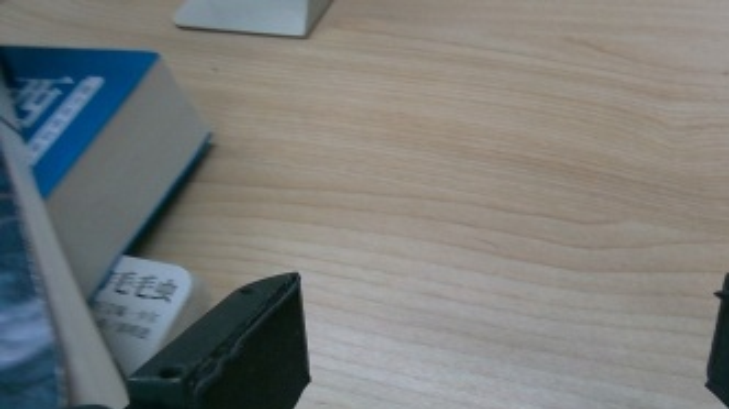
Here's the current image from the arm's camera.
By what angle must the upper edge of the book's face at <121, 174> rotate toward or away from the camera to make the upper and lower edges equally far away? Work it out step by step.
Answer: Normal (right, down, forward): x=0.92, y=0.12, z=-0.36
Result: turn it 6 deg away from the camera
